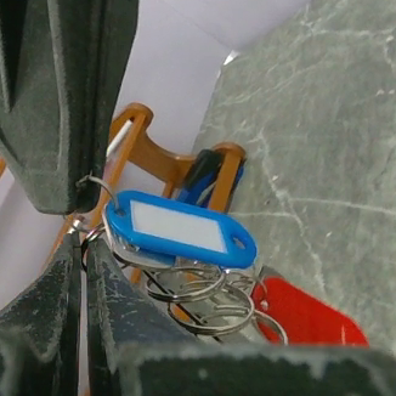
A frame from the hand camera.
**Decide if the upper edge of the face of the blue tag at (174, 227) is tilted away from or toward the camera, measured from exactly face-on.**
away

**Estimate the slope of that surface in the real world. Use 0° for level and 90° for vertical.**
75°

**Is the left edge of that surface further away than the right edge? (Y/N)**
N

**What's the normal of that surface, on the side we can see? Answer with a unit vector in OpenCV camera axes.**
x=0.41, y=-0.69, z=-0.60

